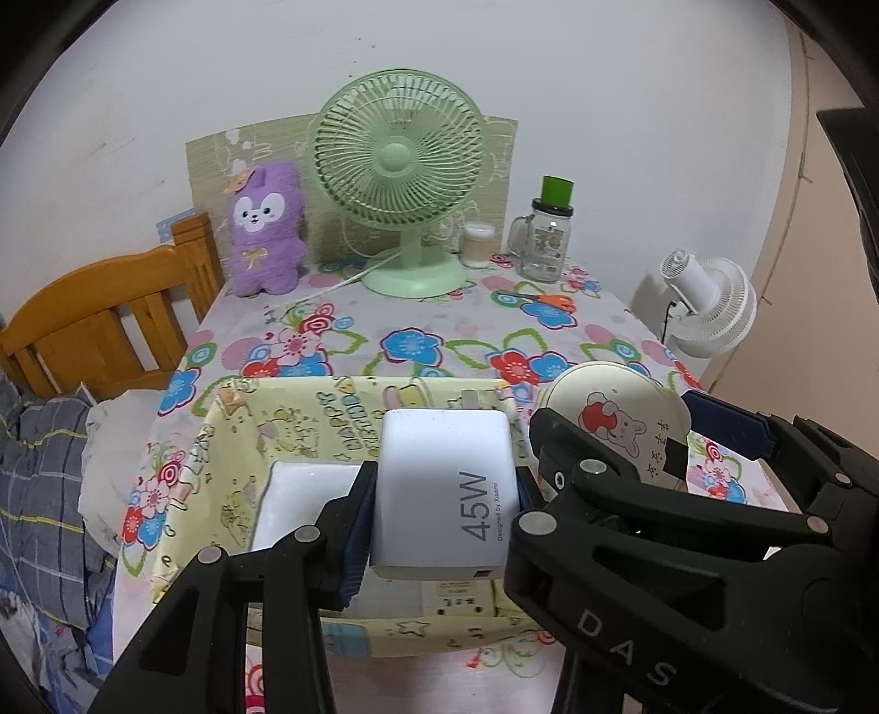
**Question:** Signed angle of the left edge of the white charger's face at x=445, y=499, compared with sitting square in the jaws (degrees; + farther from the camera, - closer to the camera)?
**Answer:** 1

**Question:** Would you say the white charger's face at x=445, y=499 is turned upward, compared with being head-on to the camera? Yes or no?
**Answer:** yes

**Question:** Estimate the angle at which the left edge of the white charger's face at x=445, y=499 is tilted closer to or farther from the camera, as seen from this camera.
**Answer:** 0 deg

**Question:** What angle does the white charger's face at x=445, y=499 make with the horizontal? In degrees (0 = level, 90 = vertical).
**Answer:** 9 deg

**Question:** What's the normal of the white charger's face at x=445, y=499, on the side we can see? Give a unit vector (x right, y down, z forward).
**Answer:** [-0.01, -0.69, -0.72]

